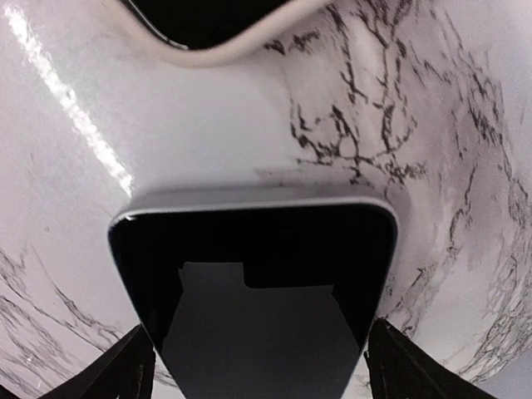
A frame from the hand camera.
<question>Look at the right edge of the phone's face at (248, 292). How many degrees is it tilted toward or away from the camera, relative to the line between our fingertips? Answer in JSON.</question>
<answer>{"direction": "away", "degrees": 1}</answer>
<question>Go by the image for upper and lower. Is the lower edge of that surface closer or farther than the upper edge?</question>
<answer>farther</answer>
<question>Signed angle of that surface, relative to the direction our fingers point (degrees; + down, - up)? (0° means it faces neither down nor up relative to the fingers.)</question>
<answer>2</answer>
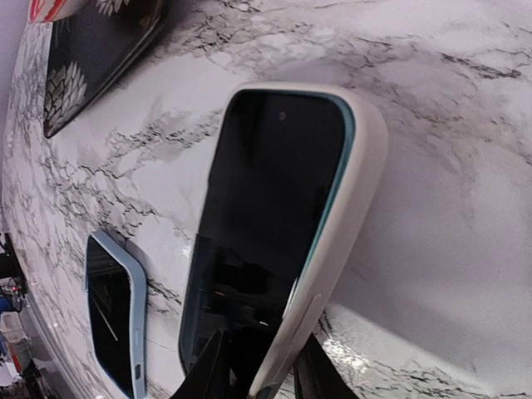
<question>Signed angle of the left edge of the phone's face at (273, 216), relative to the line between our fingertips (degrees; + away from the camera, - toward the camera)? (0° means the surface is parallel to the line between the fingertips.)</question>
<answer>44</answer>
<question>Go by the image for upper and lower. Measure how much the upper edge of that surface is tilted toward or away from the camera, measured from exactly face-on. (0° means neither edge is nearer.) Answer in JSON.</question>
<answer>{"direction": "away", "degrees": 1}</answer>
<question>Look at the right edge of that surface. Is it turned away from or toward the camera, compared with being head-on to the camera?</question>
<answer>toward</answer>
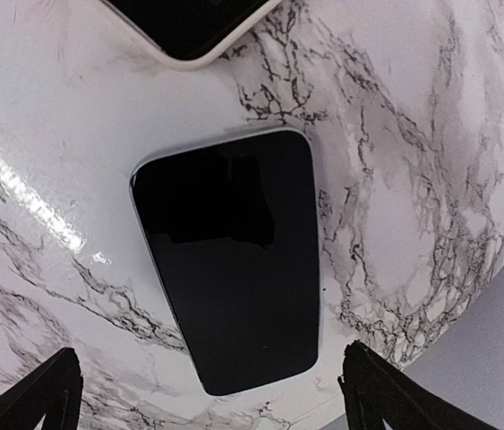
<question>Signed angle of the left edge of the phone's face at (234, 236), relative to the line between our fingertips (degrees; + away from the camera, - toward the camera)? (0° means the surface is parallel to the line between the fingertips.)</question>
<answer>-8</answer>
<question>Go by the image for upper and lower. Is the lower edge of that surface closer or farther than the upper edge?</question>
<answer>farther</answer>
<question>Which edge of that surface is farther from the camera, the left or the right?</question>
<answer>right</answer>
